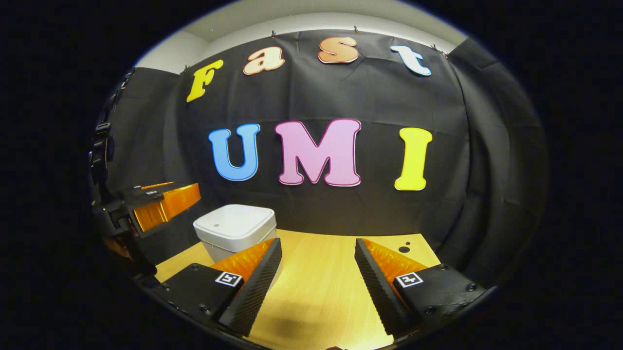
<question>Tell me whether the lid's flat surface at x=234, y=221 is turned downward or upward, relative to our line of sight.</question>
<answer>up</answer>
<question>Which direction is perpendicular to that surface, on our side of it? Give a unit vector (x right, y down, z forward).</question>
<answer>x=-0.01, y=-0.98, z=-0.18</answer>
